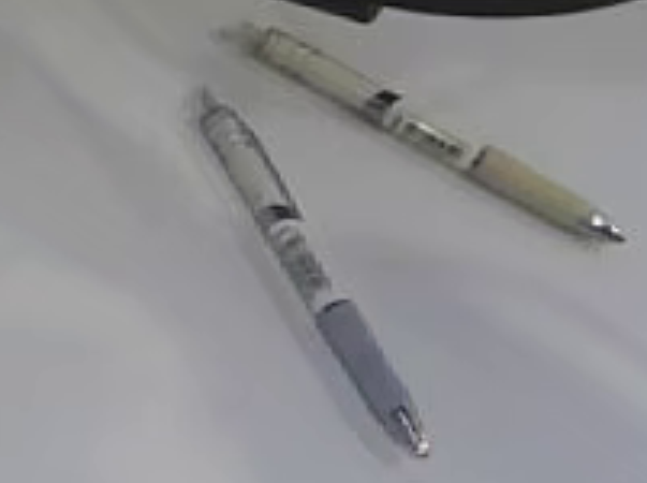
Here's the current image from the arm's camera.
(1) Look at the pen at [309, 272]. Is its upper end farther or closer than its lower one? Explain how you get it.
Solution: Ends: upper [202, 90]; lower [420, 458]
Axis, lower to upper (right, down, forward): [-0.45, -0.78, 0.44]
Result: Farther
